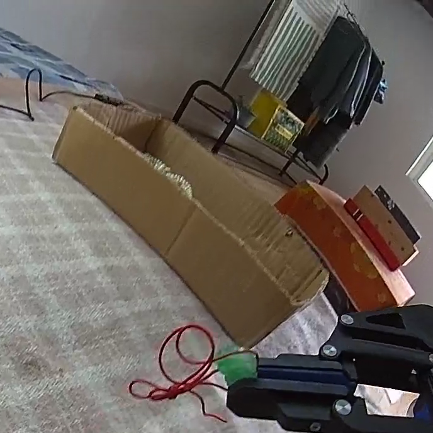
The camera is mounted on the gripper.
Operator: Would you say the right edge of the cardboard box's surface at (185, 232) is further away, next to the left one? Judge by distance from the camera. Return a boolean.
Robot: False
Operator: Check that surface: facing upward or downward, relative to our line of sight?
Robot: Down
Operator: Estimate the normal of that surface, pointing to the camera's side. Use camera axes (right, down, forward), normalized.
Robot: x=-0.44, y=0.17, z=-0.88
